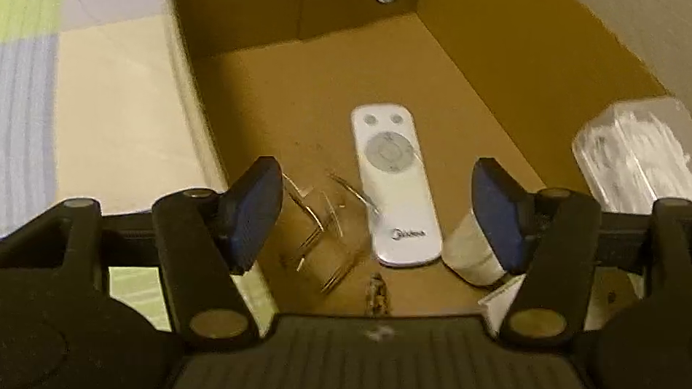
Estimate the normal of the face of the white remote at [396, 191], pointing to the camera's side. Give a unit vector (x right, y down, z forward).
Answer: (0.09, -0.49, -0.87)
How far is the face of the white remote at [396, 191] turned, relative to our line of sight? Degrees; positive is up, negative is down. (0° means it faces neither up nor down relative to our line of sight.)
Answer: 30
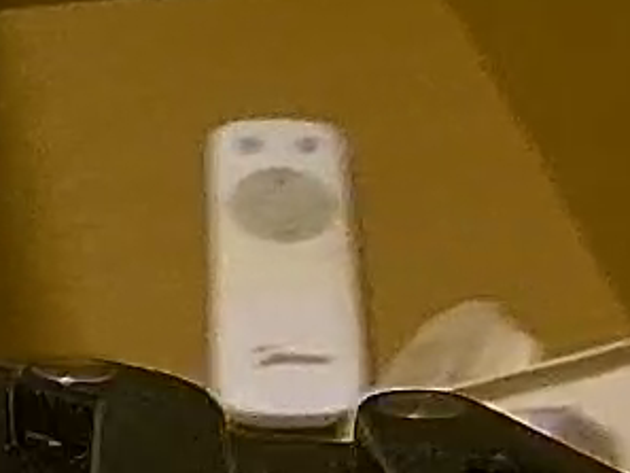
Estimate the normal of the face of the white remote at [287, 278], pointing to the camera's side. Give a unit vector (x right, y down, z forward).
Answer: (0.08, -0.70, -0.71)
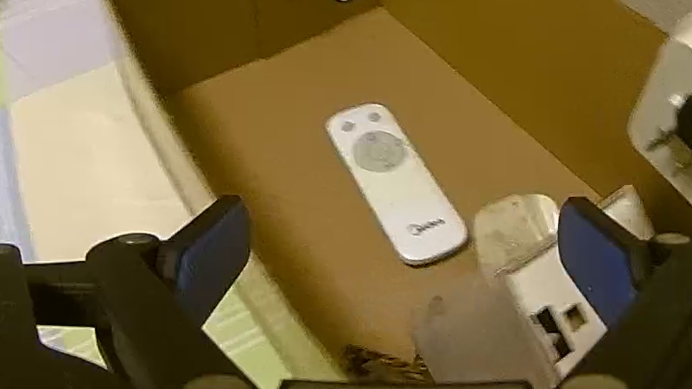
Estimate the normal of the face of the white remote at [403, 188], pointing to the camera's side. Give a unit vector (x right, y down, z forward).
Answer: (-0.03, -0.58, -0.81)
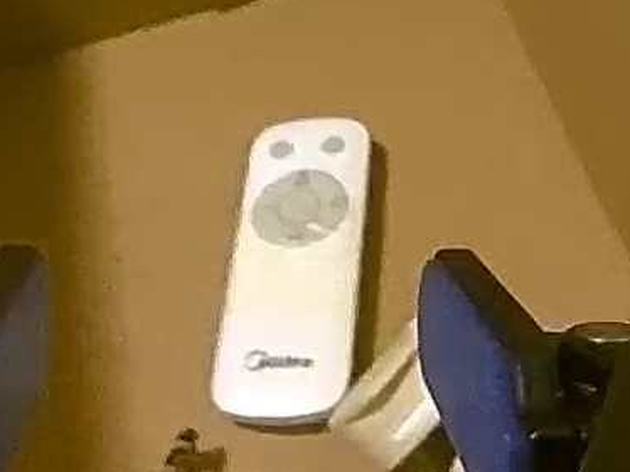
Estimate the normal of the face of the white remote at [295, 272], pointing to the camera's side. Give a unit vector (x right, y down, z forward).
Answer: (-0.21, -0.60, -0.77)
